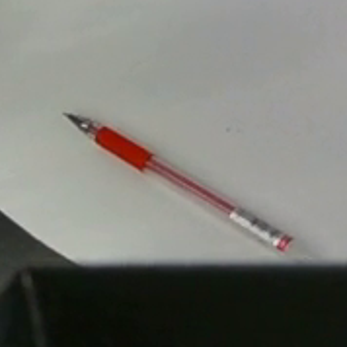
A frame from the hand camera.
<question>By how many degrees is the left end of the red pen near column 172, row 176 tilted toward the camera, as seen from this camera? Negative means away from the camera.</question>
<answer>-21</answer>
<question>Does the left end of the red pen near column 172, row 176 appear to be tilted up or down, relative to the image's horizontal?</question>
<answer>Up.</answer>
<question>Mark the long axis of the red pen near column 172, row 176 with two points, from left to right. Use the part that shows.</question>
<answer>column 65, row 113 and column 291, row 247</answer>
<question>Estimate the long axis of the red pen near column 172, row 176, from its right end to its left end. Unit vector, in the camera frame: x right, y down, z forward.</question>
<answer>[-0.80, -0.48, 0.36]</answer>
